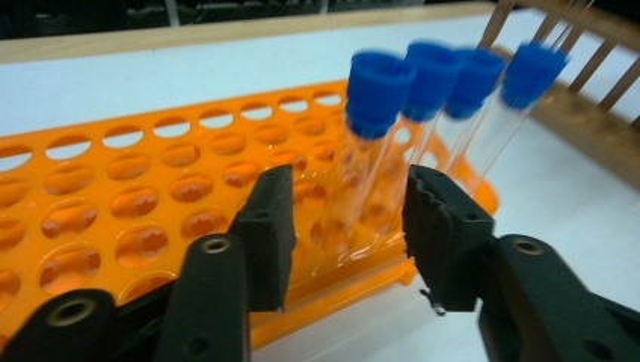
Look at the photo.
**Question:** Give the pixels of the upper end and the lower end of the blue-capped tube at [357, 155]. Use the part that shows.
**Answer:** [387, 54] and [328, 251]

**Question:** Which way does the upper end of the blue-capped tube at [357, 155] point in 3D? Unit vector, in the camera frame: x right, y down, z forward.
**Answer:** (0.12, -0.63, -0.77)

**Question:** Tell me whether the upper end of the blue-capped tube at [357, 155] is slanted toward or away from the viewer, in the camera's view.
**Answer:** Toward

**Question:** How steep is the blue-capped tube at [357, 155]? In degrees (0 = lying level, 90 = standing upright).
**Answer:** 86 degrees

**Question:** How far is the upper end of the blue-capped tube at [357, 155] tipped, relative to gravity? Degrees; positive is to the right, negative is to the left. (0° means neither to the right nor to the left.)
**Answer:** 2

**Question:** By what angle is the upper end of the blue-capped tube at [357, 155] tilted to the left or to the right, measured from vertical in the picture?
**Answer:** Right by 17 degrees

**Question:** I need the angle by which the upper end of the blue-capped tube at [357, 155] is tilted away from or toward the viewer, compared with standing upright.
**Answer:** Toward by 4 degrees

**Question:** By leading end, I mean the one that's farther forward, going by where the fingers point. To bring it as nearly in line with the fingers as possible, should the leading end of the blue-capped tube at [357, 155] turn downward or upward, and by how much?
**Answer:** Turn it up by 57 degrees

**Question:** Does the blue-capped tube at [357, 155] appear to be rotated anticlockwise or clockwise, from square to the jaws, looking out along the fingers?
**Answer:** Clockwise

